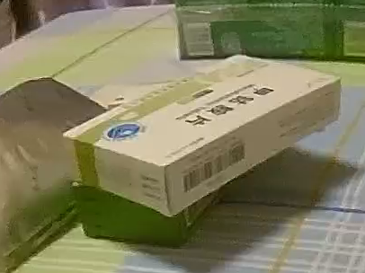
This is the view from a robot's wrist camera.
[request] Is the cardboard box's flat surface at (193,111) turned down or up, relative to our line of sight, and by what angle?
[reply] 67° up.
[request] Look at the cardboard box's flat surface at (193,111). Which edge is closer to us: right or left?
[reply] Right.
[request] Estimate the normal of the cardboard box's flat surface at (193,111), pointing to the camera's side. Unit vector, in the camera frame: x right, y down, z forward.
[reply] [-0.11, -0.90, -0.42]
